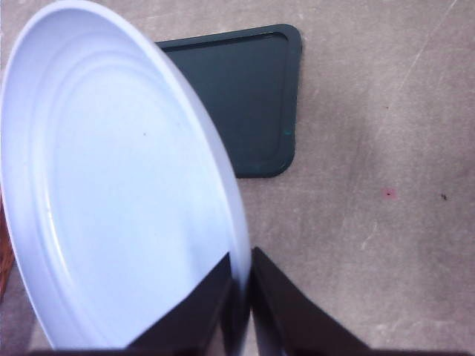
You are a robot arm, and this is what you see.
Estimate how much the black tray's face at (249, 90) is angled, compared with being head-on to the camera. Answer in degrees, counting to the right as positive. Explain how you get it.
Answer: Normal (right, down, forward): (-0.29, -0.35, -0.89)
Result: -19
